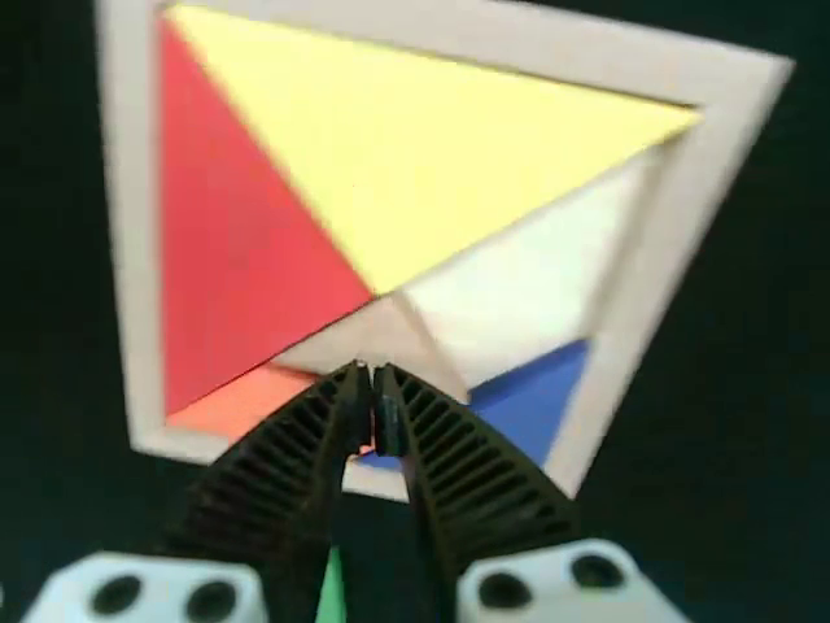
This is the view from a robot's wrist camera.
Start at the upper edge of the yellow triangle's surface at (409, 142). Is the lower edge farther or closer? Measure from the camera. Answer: Farther
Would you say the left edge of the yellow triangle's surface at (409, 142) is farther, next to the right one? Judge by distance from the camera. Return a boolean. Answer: True
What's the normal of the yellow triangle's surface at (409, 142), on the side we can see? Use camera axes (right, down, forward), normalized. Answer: (-0.14, 0.50, -0.86)
